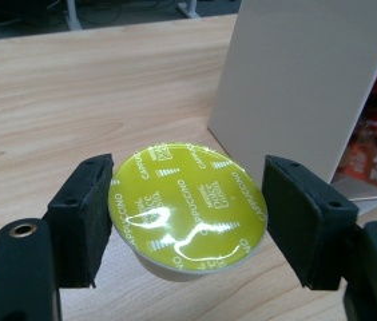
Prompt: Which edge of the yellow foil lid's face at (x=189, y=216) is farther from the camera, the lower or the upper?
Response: the upper edge

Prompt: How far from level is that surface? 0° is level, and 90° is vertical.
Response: 4 degrees

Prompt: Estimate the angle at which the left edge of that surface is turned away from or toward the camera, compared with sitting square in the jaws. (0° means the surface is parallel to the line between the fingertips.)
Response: 4 degrees toward the camera

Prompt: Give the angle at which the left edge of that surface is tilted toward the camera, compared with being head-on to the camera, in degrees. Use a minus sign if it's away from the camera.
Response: 10

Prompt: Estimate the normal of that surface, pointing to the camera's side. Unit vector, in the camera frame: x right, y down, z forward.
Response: x=0.14, y=-0.68, z=-0.72

